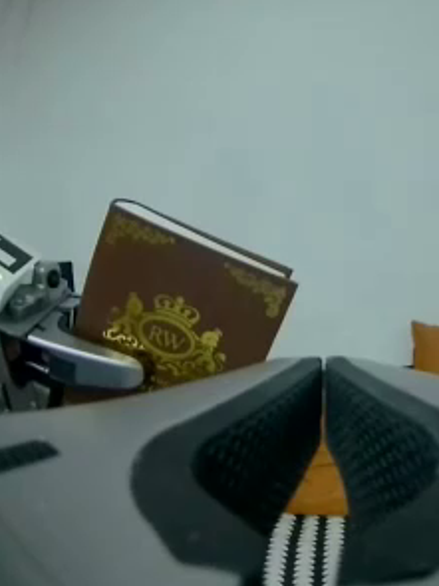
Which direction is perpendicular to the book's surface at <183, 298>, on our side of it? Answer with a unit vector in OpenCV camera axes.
x=-0.18, y=0.33, z=-0.93
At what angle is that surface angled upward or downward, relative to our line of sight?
21° down
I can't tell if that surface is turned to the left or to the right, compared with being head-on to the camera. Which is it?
Left
